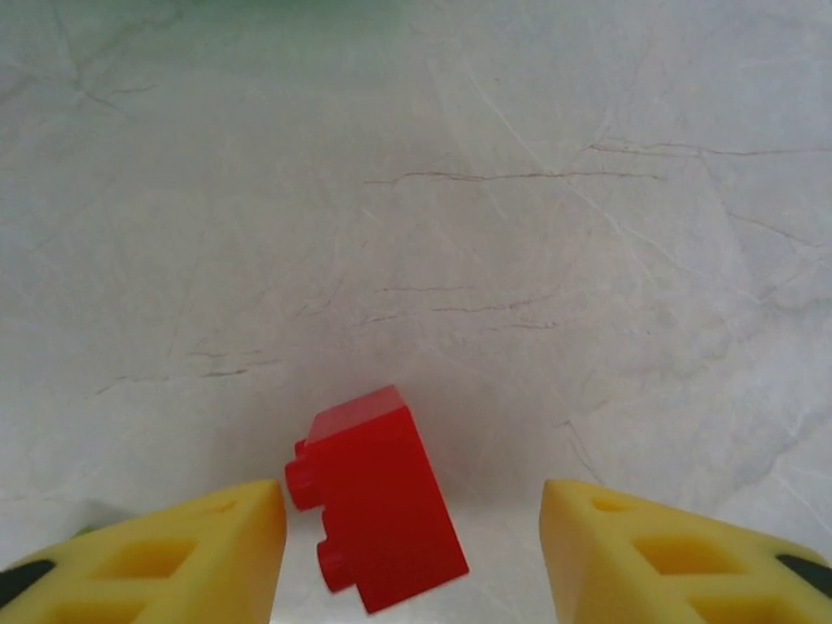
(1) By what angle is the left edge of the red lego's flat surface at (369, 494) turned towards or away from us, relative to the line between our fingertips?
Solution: towards by 6 deg
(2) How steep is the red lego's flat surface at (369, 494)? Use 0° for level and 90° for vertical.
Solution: 2 deg
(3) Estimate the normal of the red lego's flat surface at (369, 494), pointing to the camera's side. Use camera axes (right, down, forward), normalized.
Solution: (0.12, 0.01, -0.99)
